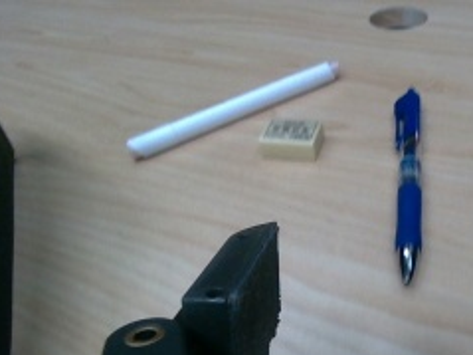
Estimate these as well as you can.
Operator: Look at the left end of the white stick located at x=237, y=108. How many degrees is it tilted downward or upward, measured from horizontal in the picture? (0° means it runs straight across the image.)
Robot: Down by 23 deg.
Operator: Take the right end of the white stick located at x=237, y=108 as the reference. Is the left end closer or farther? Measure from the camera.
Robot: Closer.
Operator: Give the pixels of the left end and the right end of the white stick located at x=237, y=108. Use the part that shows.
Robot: x=131, y=152 and x=338, y=66
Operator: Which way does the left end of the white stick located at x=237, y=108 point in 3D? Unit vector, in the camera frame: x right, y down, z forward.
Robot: [-0.88, 0.44, -0.19]
